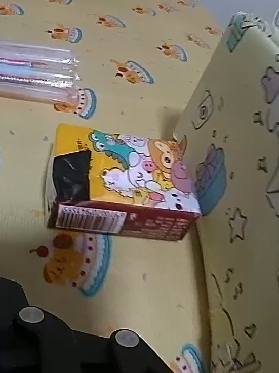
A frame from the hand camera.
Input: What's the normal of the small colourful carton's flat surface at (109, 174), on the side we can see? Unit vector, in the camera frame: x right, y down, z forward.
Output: [0.37, -0.51, -0.77]
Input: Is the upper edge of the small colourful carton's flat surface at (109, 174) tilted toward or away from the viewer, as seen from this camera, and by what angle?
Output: 35 degrees away.
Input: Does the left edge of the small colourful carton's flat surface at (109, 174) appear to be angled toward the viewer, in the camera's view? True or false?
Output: True.
